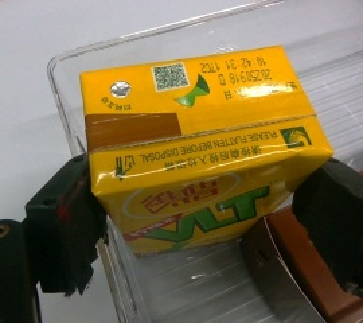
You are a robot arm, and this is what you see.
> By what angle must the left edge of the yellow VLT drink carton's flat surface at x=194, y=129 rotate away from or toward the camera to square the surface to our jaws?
0°
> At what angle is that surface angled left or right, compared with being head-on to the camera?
right by 4°
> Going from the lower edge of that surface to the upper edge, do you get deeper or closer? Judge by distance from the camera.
deeper
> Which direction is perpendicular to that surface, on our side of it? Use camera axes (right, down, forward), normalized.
x=0.02, y=-0.35, z=-0.94
